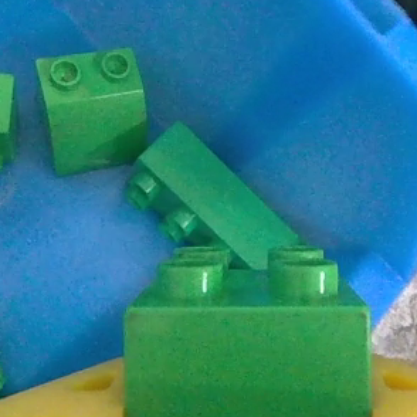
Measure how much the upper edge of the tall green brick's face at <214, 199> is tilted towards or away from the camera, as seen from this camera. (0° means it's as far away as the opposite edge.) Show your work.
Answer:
Normal (right, down, forward): x=0.22, y=-0.19, z=-0.96
Result: away by 12 degrees
